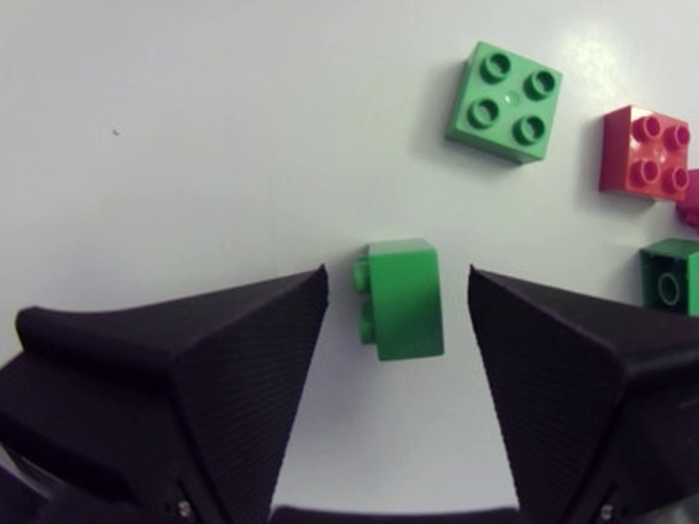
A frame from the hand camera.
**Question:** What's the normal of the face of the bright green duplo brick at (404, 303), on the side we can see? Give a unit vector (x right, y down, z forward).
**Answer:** (-0.01, 0.18, -0.98)

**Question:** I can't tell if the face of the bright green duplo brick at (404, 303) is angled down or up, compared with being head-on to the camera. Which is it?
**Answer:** down

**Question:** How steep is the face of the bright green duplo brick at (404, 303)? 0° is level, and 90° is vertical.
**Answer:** 3°

